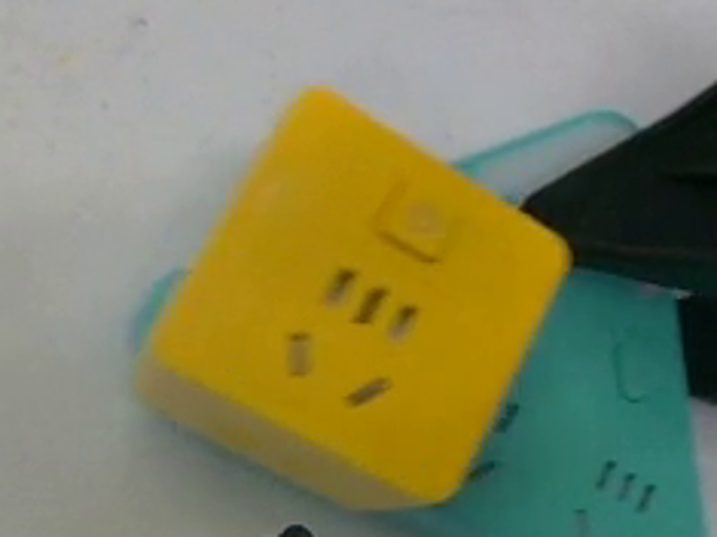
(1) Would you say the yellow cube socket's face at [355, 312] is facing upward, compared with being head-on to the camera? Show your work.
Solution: Normal (right, down, forward): [0.21, -0.22, -0.95]
Result: Yep.
